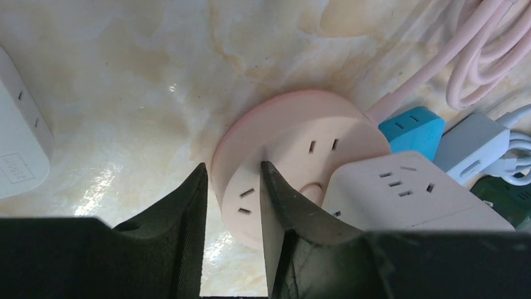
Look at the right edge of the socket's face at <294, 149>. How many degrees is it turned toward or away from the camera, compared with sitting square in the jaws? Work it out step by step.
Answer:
Normal (right, down, forward): [0.32, 0.60, -0.74]
Line between the fingertips: [1.00, 0.00, 0.10]
Result: away by 14°
